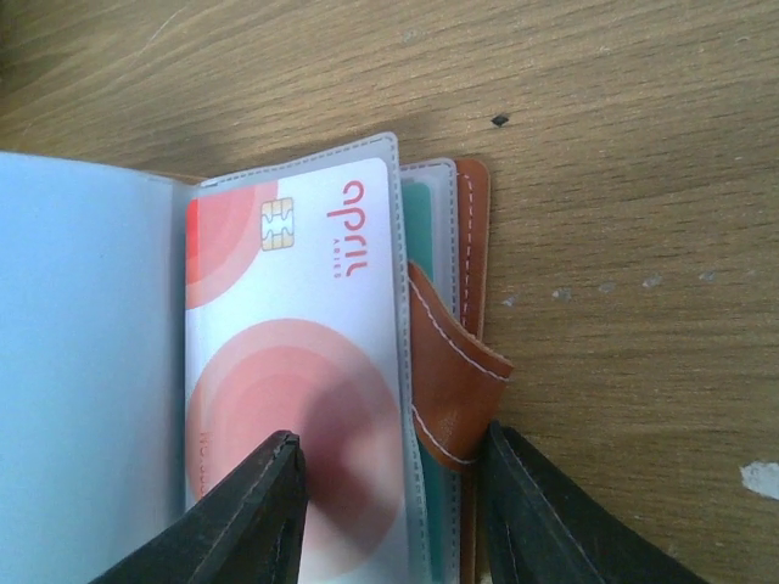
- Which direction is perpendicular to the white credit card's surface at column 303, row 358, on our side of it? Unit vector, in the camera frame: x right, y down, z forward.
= (-0.43, -0.07, -0.90)
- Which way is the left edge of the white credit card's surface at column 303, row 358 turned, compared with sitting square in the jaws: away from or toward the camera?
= Away.
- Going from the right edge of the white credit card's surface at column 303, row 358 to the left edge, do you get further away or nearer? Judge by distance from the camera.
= Further away.
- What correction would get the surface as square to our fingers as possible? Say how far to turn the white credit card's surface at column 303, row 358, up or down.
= Turn it 31° down.
